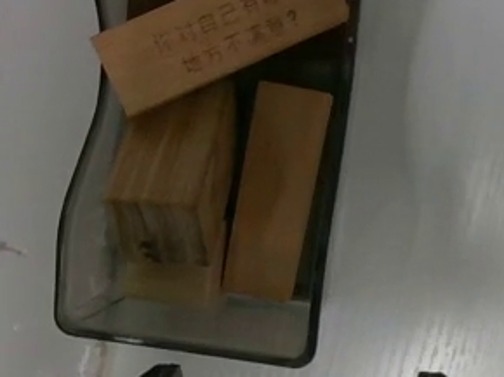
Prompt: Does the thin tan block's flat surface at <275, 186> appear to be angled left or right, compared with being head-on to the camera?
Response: Left

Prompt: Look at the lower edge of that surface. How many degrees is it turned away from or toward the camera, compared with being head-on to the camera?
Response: Away by 5 degrees

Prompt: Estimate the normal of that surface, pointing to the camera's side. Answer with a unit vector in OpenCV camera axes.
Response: (-0.18, 0.09, -0.98)

